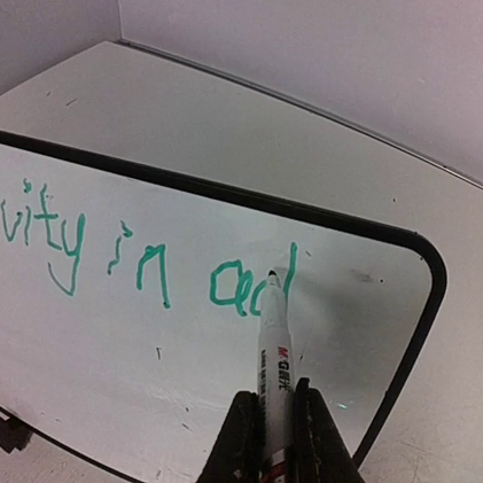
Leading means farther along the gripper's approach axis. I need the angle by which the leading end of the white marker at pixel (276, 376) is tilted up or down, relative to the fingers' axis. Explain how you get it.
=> Ends: upper (275, 271); lower (276, 482)
Axis, lower to upper (right, down, forward): (0.08, -0.42, 0.90)
Fingers: (0.07, -0.51, 0.85)
Result: 6° down.
